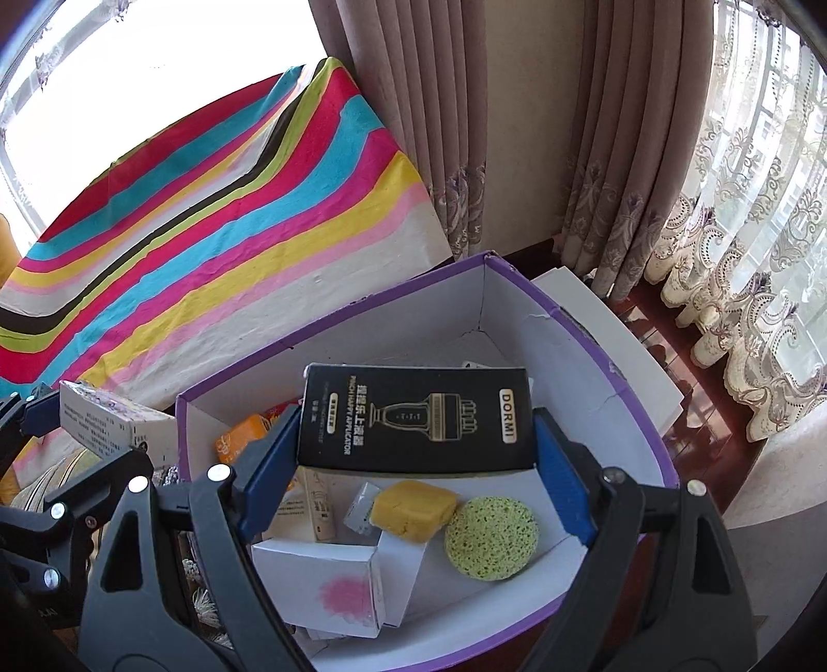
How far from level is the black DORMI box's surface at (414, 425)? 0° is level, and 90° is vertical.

7 degrees.

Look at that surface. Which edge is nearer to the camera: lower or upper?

Lower.

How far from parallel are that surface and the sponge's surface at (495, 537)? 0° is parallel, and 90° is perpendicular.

7 degrees.

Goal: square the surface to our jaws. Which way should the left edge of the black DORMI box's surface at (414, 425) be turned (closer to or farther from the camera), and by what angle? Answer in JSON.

{"turn": "farther", "degrees": 1}

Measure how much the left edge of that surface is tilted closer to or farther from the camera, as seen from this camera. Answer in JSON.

{"direction": "none", "degrees": 0}

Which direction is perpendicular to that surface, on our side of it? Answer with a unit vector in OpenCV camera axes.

[0.00, -0.48, -0.88]

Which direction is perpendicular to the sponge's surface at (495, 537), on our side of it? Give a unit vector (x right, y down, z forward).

[-0.11, -0.52, -0.84]

